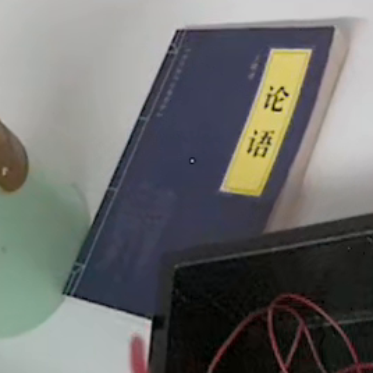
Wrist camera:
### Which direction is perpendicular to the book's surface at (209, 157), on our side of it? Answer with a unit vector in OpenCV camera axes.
[-0.52, -0.46, -0.72]

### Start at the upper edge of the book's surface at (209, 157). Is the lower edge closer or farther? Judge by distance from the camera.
Closer.

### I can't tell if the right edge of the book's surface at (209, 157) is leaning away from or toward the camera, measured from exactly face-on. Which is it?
Toward the camera.

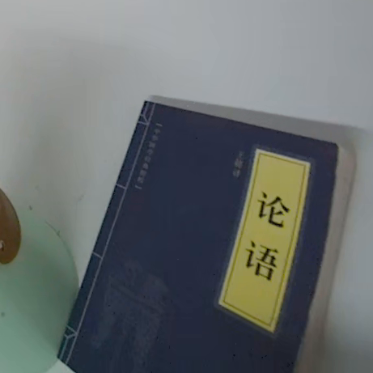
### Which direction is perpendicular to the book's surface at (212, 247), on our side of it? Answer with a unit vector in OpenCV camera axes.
[-0.46, -0.36, -0.81]

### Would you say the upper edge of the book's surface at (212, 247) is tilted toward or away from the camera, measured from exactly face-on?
Away from the camera.

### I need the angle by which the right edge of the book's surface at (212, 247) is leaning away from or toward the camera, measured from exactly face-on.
Toward the camera by 28°.

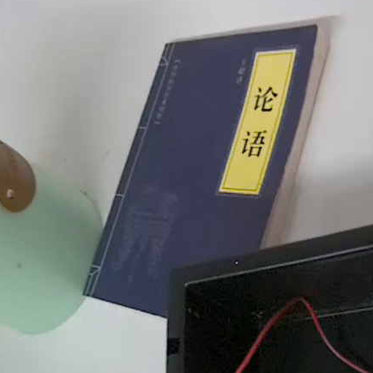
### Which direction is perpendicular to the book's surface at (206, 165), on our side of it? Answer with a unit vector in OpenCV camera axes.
[-0.56, -0.39, -0.73]

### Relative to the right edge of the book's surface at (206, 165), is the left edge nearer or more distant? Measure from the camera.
More distant.

